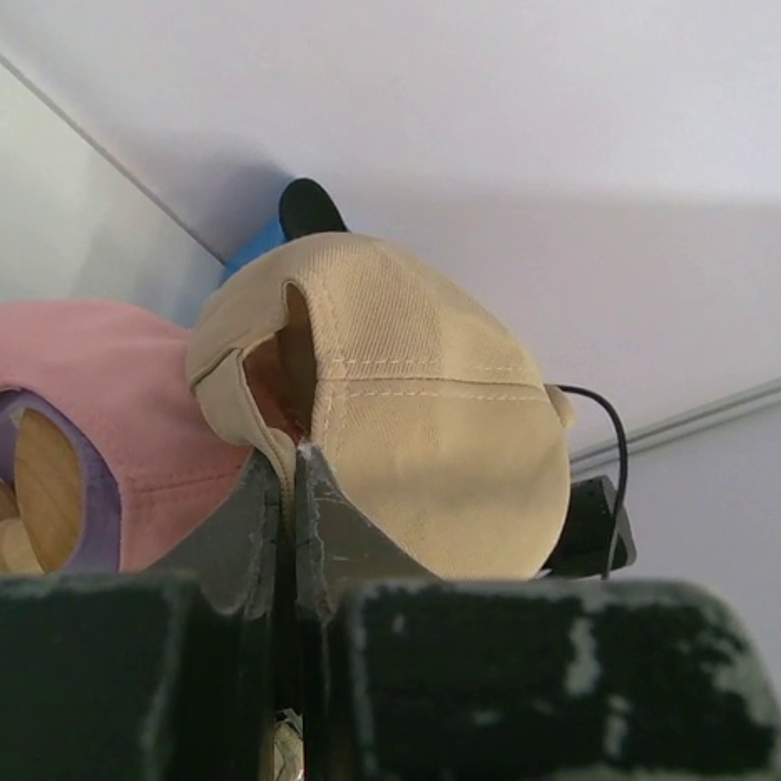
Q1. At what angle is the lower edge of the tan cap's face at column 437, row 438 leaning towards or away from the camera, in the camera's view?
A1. 6° towards the camera

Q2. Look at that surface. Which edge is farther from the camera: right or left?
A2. The right edge

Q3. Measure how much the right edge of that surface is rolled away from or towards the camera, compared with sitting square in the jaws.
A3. 31° away from the camera

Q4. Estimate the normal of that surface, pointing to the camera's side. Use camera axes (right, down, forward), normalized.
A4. [0.63, -0.14, -0.76]

